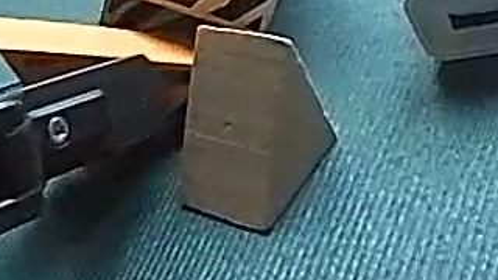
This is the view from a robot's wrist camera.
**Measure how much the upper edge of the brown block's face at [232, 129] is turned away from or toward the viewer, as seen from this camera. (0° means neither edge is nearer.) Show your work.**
Normal (right, down, forward): [-0.64, 0.03, -0.77]
Result: Toward by 2 degrees.

